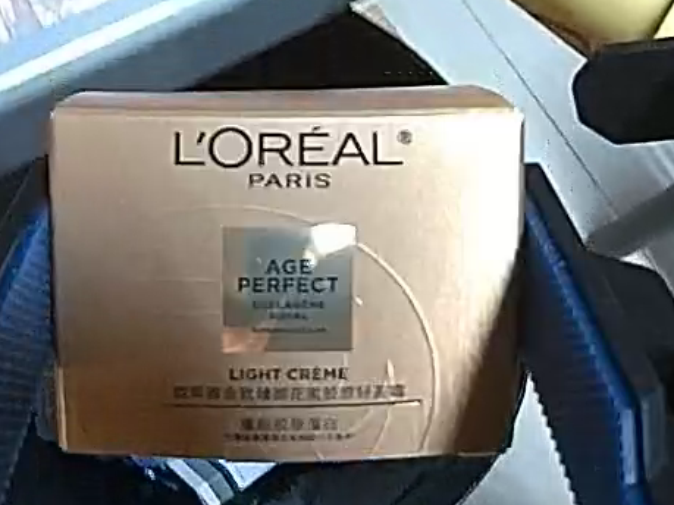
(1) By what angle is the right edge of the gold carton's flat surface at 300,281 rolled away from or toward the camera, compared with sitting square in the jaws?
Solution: 1 degree away from the camera.
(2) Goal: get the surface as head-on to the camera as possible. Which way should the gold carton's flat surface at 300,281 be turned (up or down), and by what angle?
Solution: Turn it 5 degrees up.
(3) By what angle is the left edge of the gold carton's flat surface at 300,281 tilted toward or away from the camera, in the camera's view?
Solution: 3 degrees toward the camera.
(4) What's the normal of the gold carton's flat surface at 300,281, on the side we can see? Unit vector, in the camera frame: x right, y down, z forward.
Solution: [0.09, 0.06, -0.99]
